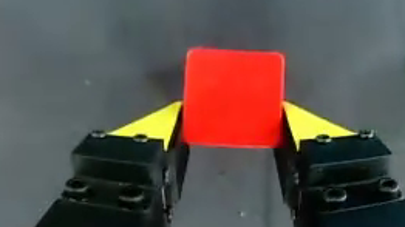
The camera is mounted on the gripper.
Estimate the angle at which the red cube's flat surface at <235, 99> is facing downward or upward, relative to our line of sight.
downward by 11°
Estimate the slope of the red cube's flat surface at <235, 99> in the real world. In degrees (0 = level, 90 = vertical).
9°
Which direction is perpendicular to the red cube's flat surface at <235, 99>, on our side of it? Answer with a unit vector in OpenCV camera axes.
x=-0.10, y=0.23, z=-0.97
